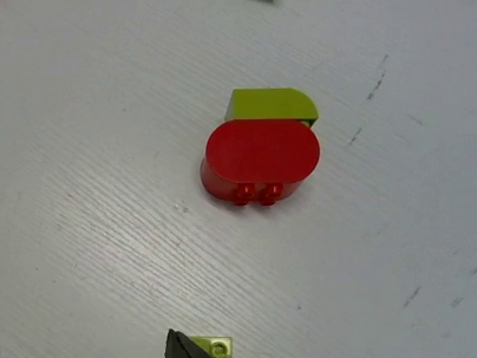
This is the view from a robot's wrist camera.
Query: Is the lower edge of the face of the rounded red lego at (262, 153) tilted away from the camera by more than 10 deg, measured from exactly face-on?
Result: no
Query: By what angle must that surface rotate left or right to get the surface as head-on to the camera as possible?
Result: turn it left by 13 deg
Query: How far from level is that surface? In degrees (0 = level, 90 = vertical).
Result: 2 deg
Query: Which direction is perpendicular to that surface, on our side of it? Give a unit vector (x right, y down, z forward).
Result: [0.17, -0.33, -0.93]
